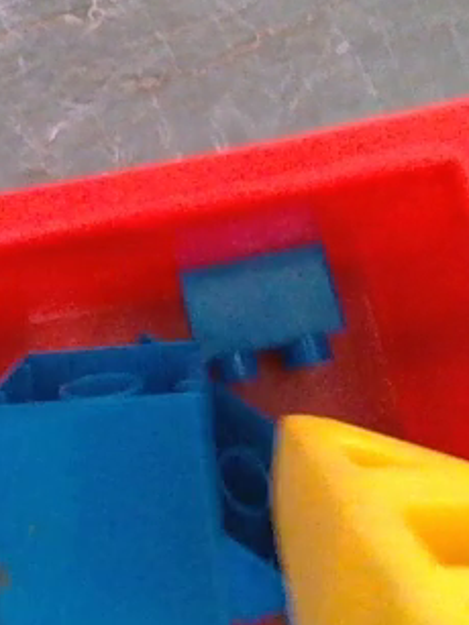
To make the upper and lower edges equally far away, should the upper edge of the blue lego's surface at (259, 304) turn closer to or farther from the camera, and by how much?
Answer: Turn it closer to the camera by 5 deg.
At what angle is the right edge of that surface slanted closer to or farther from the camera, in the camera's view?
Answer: Farther by 4 deg.
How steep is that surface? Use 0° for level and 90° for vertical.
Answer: 2 deg.
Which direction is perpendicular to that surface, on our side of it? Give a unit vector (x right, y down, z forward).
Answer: [0.03, -0.08, -1.00]
